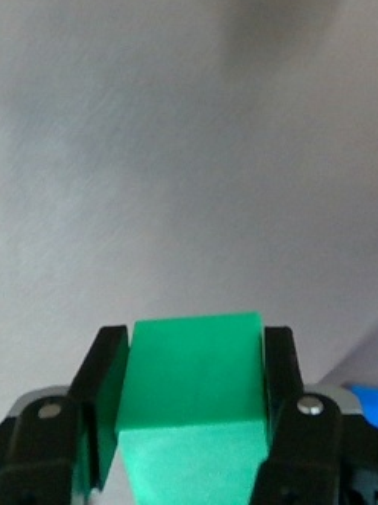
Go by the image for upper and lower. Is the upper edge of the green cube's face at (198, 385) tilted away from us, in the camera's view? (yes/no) yes
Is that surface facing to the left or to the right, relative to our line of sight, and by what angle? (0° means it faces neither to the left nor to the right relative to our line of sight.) 8 deg to the left
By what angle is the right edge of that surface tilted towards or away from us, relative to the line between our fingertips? 3 deg towards us
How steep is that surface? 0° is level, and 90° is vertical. 84 deg
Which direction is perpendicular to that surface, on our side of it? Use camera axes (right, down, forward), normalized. (-0.11, -0.78, -0.61)
